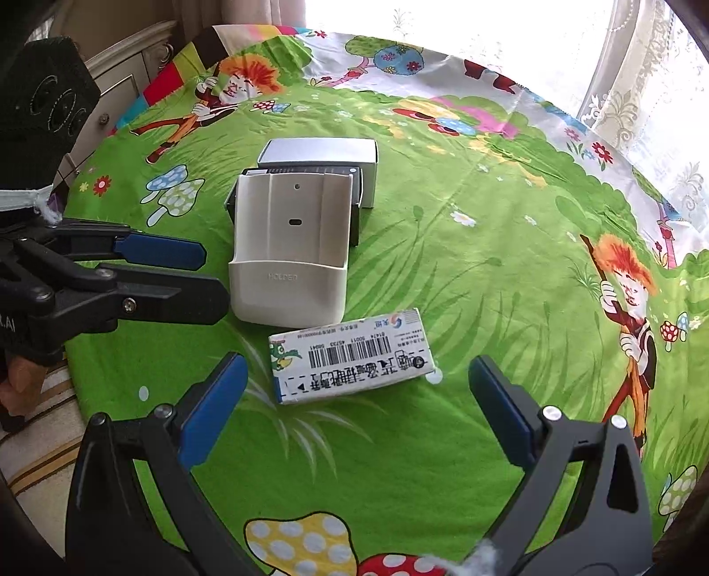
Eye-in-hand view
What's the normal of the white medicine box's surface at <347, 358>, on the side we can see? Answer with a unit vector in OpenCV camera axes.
(0.06, -0.42, -0.91)

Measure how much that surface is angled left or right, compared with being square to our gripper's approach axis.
5° right

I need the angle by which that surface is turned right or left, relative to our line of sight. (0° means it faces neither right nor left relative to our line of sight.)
2° right

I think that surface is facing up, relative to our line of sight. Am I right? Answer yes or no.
Yes

